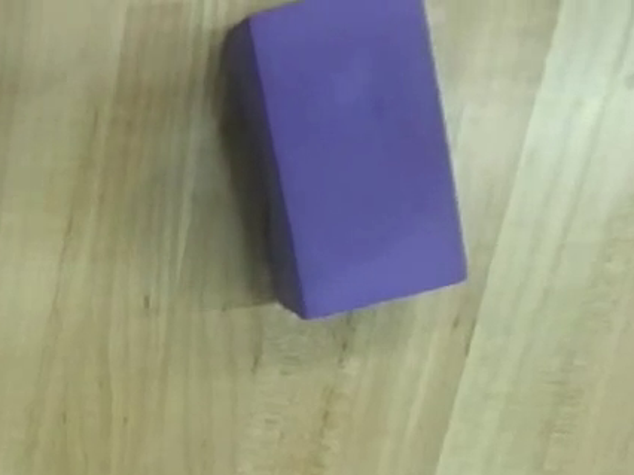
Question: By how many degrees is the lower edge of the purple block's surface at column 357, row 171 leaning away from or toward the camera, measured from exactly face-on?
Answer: 0°

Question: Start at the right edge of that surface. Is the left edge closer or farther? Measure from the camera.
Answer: closer

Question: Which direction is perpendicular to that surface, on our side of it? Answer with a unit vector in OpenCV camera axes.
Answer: x=0.18, y=0.05, z=-0.98

